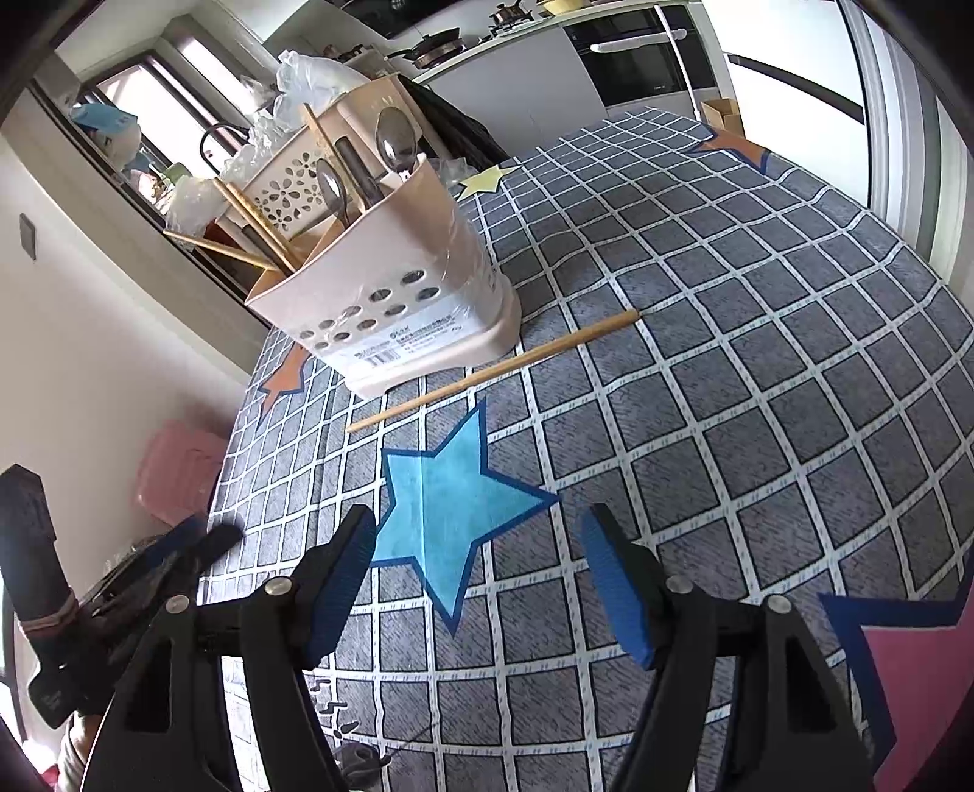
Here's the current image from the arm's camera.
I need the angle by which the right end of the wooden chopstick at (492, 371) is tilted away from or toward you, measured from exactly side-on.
24° toward

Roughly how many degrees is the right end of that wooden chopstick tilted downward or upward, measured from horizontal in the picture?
22° up

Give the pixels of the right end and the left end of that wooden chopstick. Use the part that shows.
(640, 315) and (346, 432)

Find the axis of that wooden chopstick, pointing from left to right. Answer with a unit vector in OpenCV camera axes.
x=0.87, y=-0.33, z=-0.37

